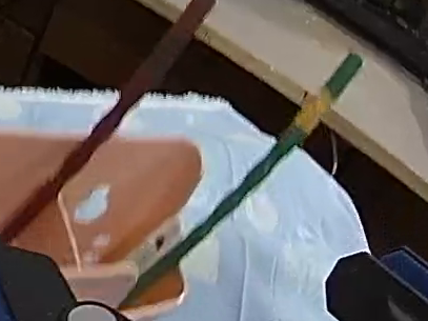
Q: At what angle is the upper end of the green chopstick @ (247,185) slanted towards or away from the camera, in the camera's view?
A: 4° towards
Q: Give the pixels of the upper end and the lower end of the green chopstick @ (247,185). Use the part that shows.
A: (358,54) and (121,302)
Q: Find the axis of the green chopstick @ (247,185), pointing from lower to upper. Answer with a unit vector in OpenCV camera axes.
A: [0.71, -0.70, -0.08]
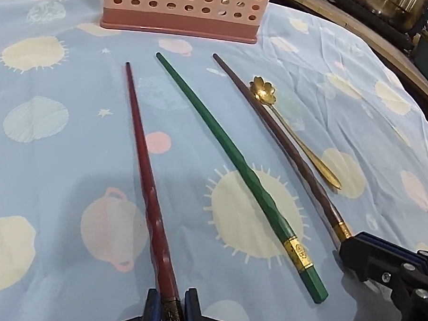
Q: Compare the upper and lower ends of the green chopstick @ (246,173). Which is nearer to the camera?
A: lower
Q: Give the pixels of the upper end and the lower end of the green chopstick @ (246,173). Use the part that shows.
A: (157,53) and (322,301)
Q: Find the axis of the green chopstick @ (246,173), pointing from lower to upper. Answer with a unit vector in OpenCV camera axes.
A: [-0.46, -0.73, 0.51]
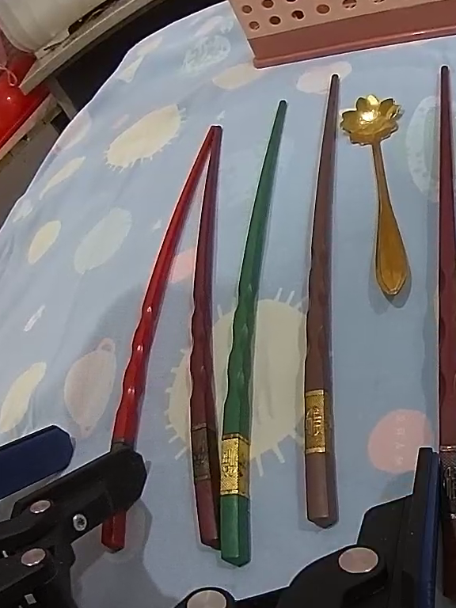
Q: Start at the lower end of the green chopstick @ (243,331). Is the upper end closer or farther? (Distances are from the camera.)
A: farther
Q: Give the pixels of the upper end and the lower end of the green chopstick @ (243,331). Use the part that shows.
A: (284,101) and (235,565)
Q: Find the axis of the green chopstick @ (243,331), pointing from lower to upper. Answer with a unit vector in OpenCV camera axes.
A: [0.11, -0.79, 0.61]
